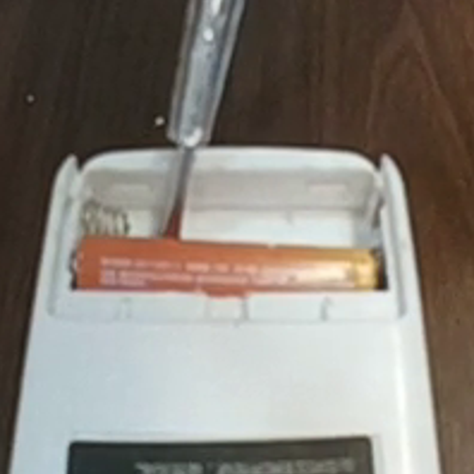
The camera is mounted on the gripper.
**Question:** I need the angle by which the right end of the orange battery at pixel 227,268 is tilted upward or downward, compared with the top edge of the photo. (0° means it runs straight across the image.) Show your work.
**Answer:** Ends: right 379,271; left 75,262
Result: 2° downward

